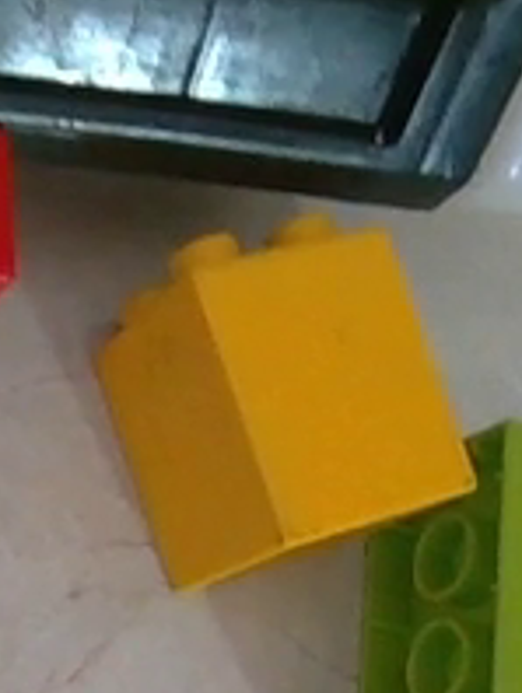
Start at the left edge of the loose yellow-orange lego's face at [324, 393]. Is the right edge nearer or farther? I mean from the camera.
farther

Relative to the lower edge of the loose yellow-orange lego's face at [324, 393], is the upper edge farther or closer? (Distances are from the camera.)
farther

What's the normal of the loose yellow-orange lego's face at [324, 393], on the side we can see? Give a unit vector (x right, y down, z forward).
(0.48, -0.35, -0.81)

